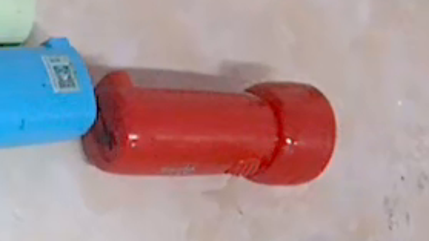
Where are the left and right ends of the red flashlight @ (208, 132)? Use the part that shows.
(85, 127) and (335, 138)
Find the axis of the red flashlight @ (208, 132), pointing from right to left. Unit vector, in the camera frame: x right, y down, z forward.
x=-0.75, y=-0.05, z=-0.66
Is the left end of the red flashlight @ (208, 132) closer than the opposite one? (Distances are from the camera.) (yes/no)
Yes
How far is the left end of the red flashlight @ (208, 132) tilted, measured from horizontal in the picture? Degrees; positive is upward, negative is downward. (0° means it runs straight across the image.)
2
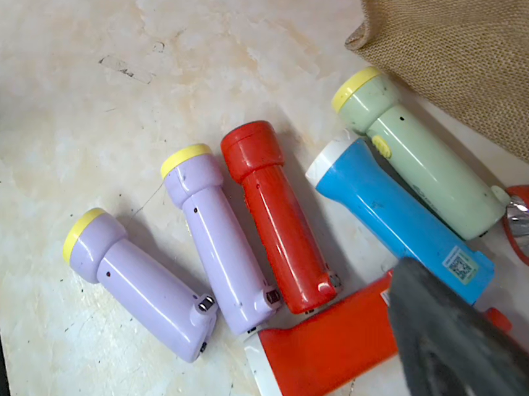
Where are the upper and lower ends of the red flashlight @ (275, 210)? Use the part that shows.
(239, 127) and (316, 308)
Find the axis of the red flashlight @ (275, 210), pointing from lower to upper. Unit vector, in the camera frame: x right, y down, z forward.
x=-0.39, y=-0.90, z=0.19
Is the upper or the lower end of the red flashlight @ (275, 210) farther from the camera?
Upper
